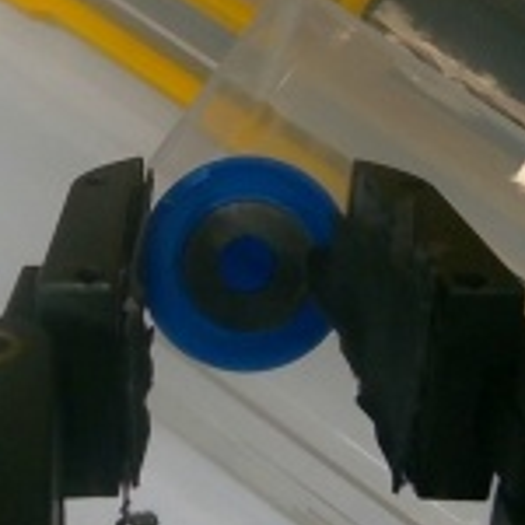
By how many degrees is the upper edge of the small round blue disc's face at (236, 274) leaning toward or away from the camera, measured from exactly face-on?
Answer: Toward by 7°
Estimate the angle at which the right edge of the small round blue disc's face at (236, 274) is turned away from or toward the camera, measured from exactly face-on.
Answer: Away by 6°
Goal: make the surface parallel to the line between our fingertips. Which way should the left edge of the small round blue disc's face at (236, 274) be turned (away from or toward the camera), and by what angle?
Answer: Turn it away from the camera by 1°
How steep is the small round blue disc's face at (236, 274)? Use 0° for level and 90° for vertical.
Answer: 11°
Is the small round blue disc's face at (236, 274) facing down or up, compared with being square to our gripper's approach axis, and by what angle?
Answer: Up by 18°
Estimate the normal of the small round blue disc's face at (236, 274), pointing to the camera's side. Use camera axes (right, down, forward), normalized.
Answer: (0.14, 0.10, -0.99)
